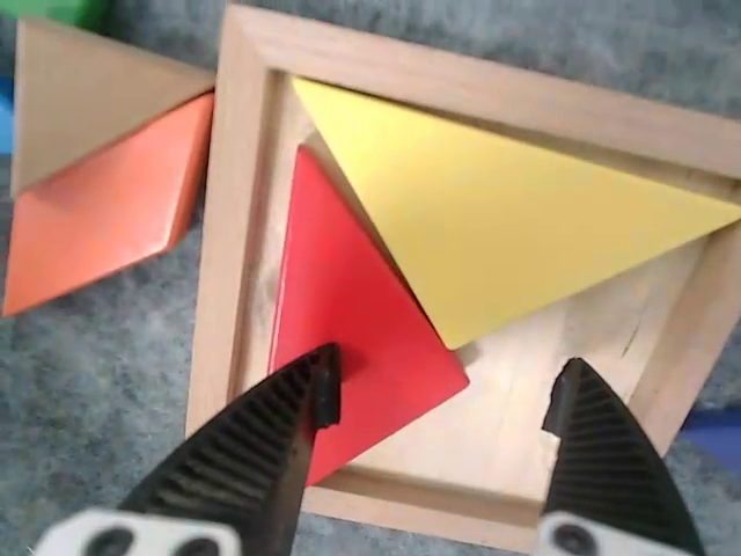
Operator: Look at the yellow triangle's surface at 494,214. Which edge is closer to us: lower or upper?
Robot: upper
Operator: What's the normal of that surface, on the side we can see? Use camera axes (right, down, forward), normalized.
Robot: [-0.09, 0.42, -0.90]
